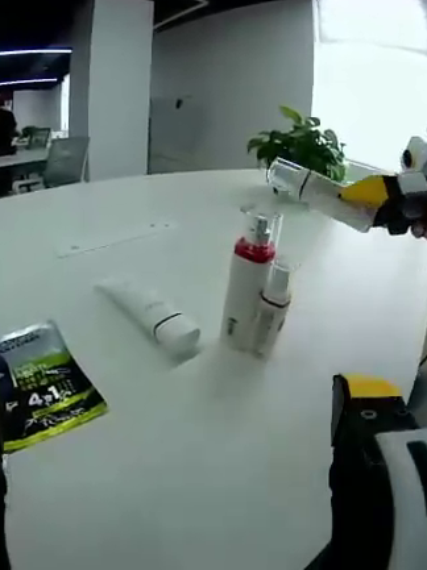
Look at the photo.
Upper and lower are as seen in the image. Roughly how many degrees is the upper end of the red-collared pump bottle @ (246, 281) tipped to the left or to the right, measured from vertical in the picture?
Right by 13°
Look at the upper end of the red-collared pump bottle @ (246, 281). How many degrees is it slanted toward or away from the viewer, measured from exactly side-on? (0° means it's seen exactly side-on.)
Toward by 28°
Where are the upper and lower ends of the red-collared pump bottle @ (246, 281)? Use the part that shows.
(260, 214) and (229, 347)
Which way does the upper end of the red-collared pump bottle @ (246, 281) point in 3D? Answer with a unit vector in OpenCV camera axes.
(0.15, -0.86, -0.48)
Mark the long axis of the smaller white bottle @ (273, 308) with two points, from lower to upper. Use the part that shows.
(259, 355) and (284, 260)
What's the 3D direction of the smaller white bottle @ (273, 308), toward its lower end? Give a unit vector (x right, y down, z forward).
(-0.09, 0.86, 0.50)
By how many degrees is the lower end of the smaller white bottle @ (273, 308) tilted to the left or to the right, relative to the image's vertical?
Left by 14°
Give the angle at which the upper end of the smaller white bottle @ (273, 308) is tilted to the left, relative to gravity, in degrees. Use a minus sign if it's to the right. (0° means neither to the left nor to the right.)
2
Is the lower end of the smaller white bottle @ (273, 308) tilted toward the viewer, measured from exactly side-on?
No
